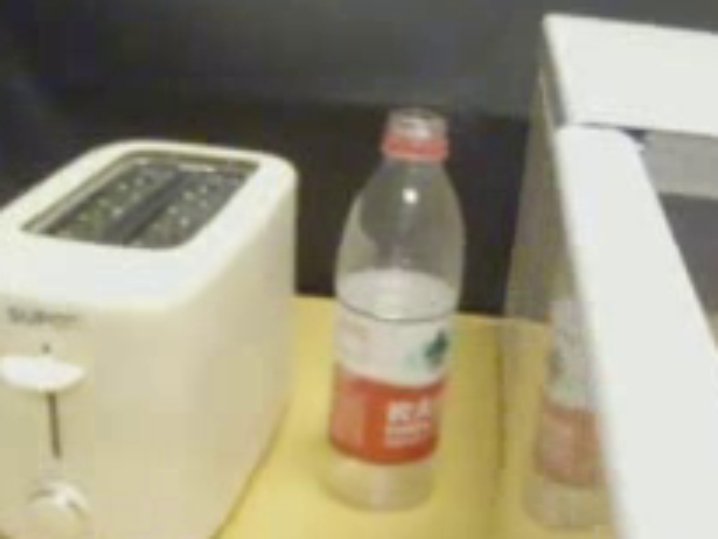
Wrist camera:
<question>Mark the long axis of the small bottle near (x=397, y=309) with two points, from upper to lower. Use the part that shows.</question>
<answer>(x=419, y=109) and (x=378, y=509)</answer>
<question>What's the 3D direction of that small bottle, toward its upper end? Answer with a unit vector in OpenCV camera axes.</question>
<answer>(0.08, -0.98, -0.18)</answer>
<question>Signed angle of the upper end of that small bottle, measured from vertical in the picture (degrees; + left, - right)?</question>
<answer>-6</answer>
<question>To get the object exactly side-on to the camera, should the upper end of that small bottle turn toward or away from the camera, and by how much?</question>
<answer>Turn it away from the camera by 13°</answer>
